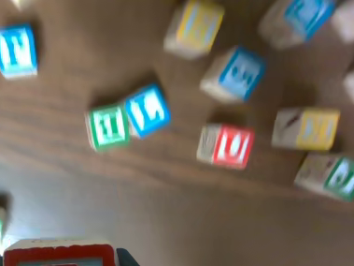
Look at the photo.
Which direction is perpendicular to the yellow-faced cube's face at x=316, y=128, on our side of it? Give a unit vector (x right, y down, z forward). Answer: [0.38, 0.07, -0.92]
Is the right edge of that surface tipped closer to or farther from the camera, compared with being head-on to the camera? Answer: farther
